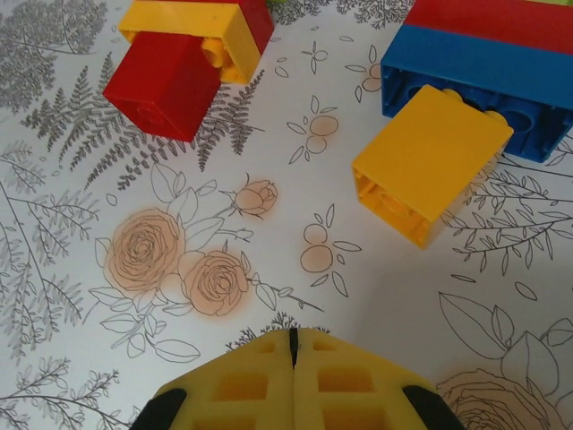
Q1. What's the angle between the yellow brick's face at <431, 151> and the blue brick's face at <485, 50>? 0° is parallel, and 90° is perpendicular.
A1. 1 degree

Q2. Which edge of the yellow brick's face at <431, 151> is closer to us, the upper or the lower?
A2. lower

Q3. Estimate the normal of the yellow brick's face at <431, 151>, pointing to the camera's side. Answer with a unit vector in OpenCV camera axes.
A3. x=-0.27, y=-0.36, z=-0.89

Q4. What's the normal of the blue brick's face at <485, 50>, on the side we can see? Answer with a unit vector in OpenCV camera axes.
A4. x=-0.26, y=-0.35, z=-0.90

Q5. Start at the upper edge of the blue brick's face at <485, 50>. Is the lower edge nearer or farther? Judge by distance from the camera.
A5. nearer

